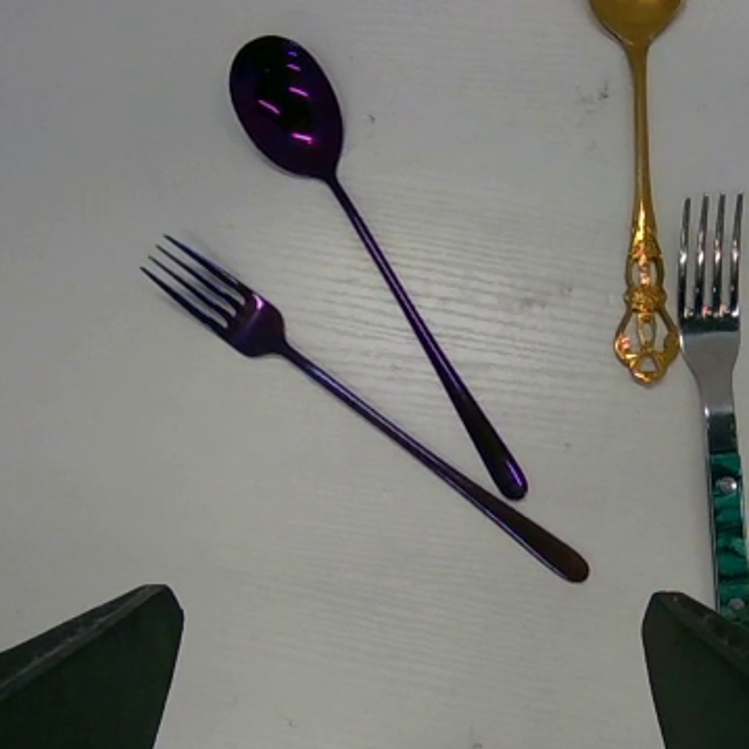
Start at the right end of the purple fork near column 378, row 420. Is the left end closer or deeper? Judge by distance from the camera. deeper
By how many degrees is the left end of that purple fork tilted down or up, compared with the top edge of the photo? up by 37°
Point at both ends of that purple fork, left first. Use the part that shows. column 153, row 253 and column 586, row 577
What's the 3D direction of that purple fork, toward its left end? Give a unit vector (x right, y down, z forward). (-0.79, -0.58, 0.22)
